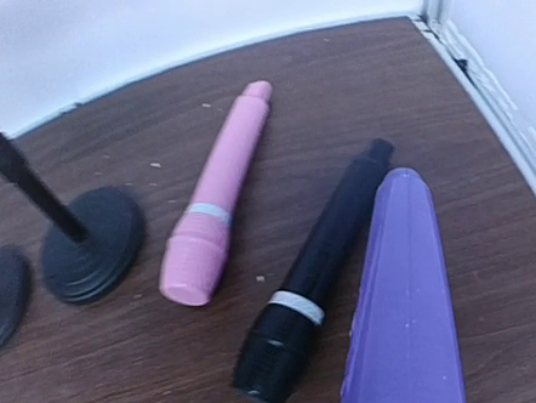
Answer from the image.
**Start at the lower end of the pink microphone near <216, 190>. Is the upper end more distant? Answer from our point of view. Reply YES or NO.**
YES

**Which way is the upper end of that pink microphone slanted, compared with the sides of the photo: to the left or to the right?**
right

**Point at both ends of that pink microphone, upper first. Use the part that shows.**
<263, 80> and <180, 303>

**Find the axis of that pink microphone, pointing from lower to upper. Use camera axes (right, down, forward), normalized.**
x=0.21, y=-0.77, z=0.60

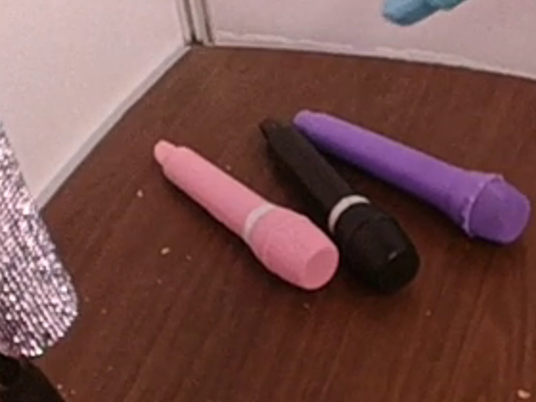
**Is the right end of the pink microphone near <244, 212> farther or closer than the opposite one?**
closer

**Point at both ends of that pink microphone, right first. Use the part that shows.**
<330, 279> and <157, 144>

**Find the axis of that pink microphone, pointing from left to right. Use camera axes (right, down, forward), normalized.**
x=0.55, y=0.40, z=-0.73

